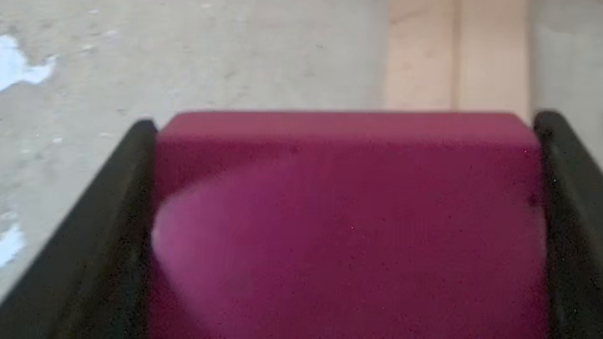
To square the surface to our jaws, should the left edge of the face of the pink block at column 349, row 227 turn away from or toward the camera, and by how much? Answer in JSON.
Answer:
{"turn": "toward", "degrees": 3}
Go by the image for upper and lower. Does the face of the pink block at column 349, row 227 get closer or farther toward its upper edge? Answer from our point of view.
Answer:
closer
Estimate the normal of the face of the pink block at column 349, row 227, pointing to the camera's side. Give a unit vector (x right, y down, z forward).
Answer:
(-0.09, 0.16, -0.98)
